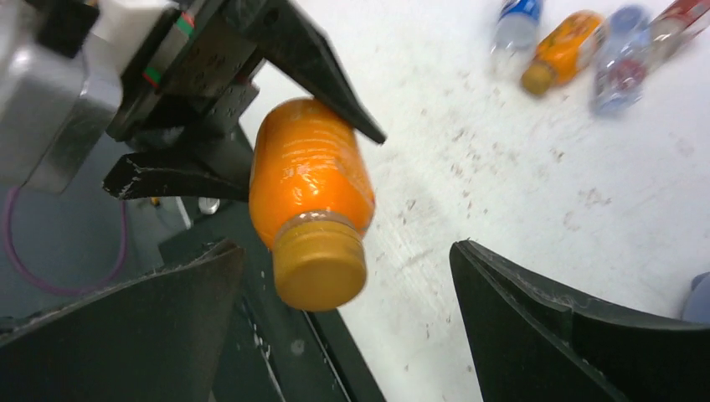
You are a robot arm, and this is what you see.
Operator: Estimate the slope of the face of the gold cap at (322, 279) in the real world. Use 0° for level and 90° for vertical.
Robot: 52°
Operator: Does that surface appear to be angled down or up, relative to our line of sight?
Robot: down
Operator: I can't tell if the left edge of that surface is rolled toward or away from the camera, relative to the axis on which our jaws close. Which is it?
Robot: toward
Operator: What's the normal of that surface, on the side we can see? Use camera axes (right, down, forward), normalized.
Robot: (0.17, 0.49, -0.85)
